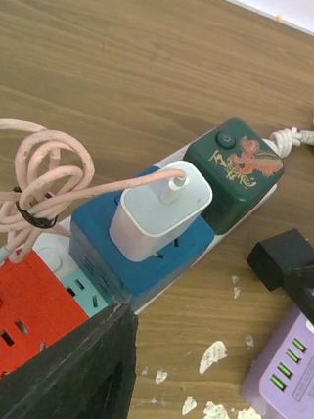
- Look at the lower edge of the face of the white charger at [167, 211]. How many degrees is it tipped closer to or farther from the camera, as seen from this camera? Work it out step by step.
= Normal (right, down, forward): [0.26, -0.32, -0.91]
Result: closer by 19°
